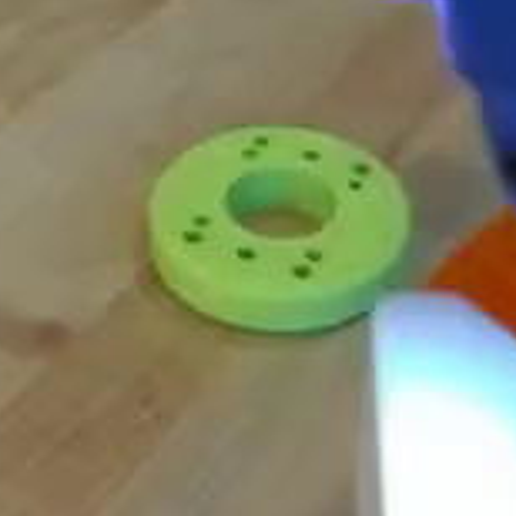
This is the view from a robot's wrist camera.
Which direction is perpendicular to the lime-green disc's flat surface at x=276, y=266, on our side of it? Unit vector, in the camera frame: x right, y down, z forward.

(0.04, -0.72, -0.69)

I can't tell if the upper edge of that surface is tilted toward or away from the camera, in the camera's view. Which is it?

away from the camera

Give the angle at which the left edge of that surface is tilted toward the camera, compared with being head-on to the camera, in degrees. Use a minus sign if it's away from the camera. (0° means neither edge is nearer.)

4

